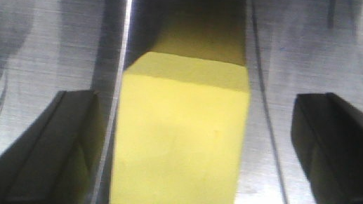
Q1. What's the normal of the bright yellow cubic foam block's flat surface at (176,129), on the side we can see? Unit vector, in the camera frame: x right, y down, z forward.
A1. [-0.17, 0.25, -0.95]

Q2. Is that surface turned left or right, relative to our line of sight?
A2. left

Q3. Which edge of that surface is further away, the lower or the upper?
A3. the lower edge

